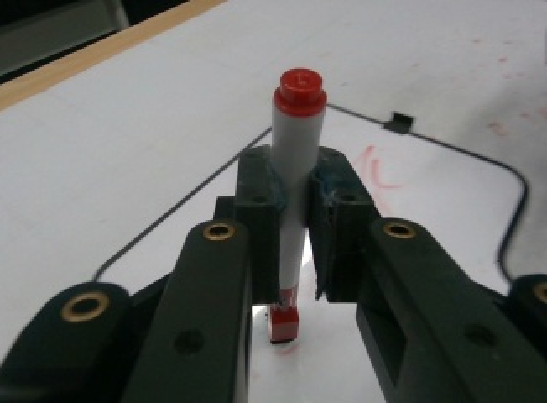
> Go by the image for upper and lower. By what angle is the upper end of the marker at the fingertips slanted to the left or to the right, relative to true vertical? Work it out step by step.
Ends: upper (300, 69); lower (285, 342)
Axis, lower to upper (right, down, forward): [0.01, -0.83, -0.55]
Up: [-0.07, -0.68, -0.73]
Result: right by 5 degrees
